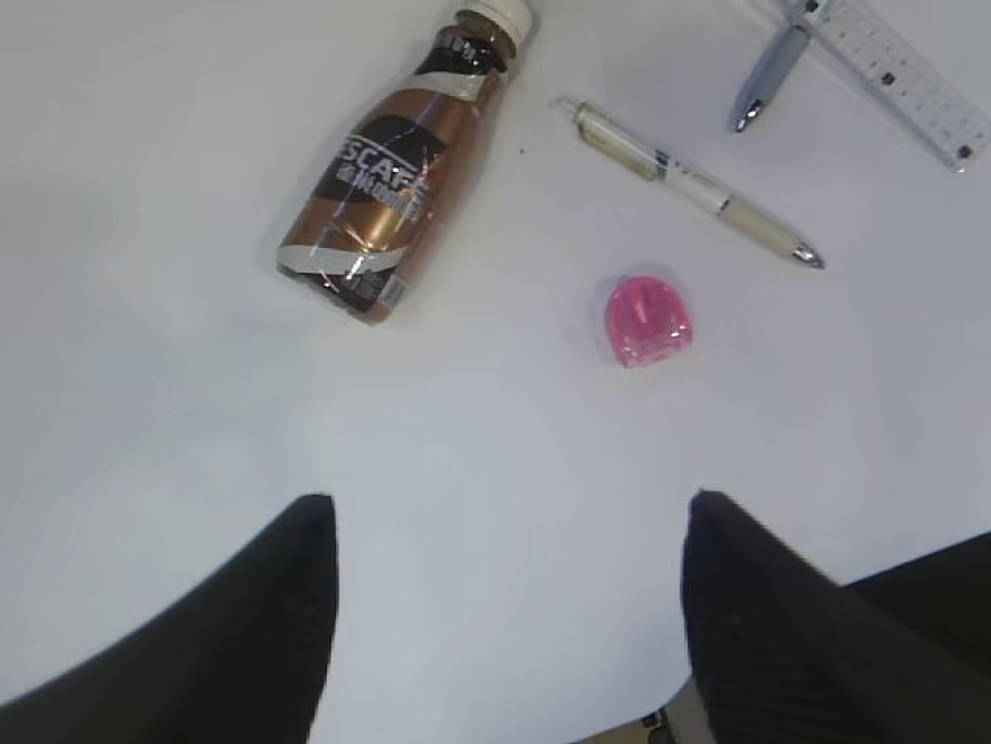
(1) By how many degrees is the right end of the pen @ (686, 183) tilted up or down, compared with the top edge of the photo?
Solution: 31 deg down
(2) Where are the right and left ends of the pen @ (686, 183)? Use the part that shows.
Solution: (826, 265) and (554, 104)
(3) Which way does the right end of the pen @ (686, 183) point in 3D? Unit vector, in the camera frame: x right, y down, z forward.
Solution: [0.84, 0.54, -0.08]
